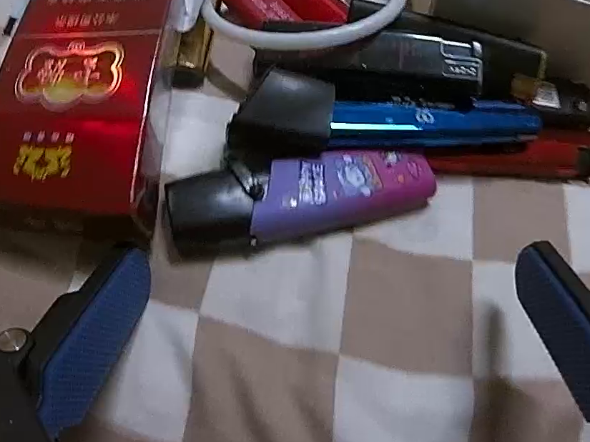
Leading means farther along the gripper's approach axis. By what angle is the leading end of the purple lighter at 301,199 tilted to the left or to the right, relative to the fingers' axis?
68° right.

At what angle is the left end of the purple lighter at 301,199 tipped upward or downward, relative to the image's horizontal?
12° down.

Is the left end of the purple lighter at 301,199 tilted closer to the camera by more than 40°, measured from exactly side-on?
No.

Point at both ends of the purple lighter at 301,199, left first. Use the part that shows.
168,224 and 432,170

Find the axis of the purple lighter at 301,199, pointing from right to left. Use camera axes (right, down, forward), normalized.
(-0.95, 0.21, -0.24)

